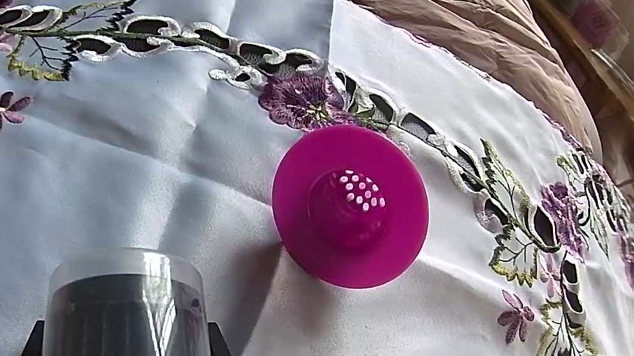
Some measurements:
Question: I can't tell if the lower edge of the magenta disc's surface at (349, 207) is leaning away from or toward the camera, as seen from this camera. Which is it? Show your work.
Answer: Normal (right, down, forward): (-0.28, 0.20, -0.94)
Result: away from the camera

